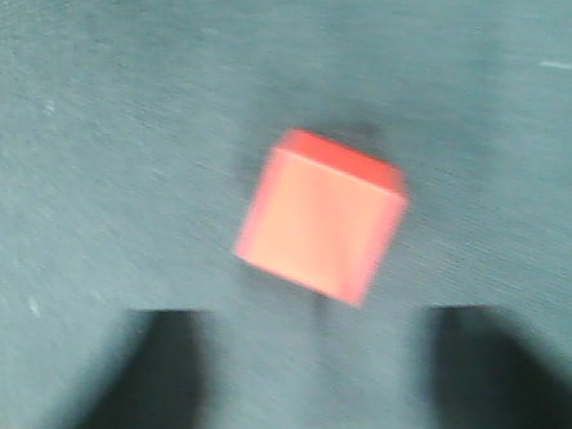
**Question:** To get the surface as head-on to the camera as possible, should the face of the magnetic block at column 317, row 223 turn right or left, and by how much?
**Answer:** Turn it 8° right.

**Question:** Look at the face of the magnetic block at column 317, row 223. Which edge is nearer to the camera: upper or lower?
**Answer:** Upper.

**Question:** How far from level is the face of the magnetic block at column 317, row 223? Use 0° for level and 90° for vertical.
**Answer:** 3°.

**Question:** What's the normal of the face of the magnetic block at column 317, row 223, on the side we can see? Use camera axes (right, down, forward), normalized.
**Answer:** [-0.18, 0.30, -0.94]

